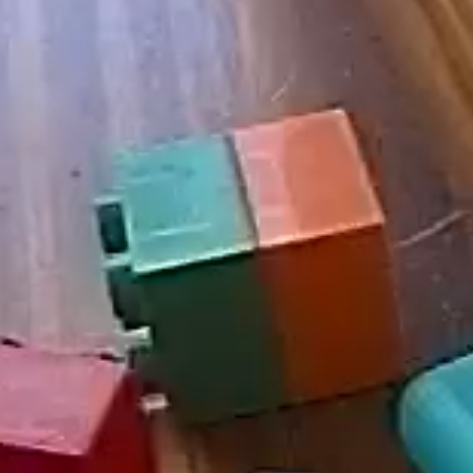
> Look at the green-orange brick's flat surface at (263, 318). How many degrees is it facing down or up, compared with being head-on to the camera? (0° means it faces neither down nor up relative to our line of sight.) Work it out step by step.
Normal (right, down, forward): [0.13, 0.57, -0.81]
Result: Down by 38 degrees
